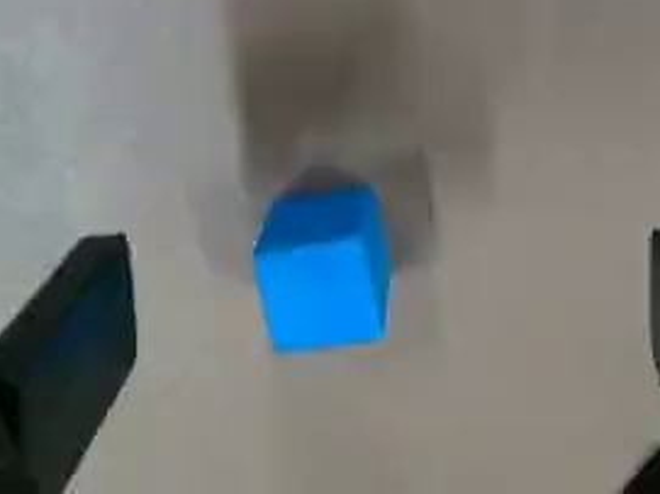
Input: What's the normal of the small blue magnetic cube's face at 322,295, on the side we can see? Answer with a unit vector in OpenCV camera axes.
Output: (-0.08, 0.48, -0.87)
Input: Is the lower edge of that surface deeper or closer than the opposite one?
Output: Deeper
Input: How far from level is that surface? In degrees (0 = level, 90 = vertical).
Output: 0°
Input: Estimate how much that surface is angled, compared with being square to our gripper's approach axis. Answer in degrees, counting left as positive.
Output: -2
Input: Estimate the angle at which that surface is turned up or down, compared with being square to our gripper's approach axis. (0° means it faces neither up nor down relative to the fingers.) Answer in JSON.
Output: {"direction": "down", "degrees": 3}
